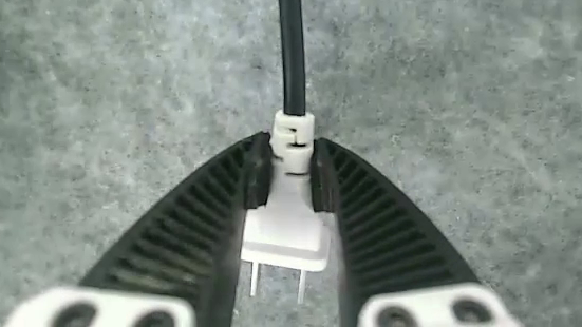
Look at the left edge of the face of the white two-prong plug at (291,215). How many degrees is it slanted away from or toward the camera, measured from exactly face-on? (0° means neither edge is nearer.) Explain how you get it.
Normal (right, down, forward): [-0.26, 0.31, -0.91]
Result: Away by 17°.

